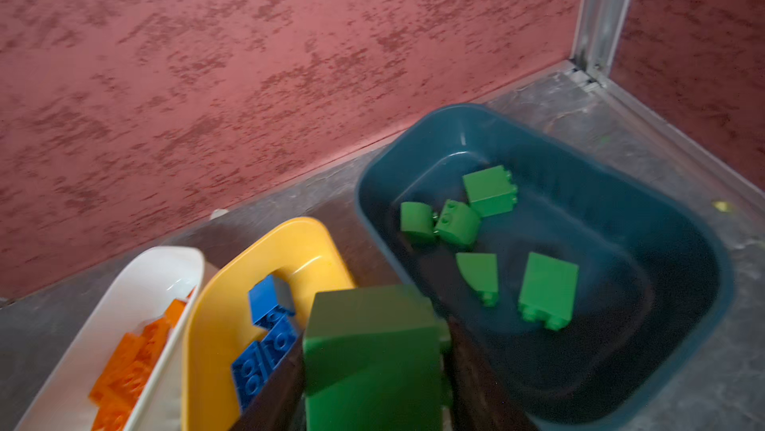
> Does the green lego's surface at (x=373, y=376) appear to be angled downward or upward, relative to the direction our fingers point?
Upward
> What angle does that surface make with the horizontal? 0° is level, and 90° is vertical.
45°
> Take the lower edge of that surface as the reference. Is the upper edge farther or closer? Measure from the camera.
Closer
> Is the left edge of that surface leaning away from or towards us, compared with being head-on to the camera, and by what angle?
1° towards us
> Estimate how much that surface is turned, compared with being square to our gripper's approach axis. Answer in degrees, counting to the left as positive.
-1
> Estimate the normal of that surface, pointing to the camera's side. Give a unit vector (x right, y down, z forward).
(0.04, 0.12, -0.99)
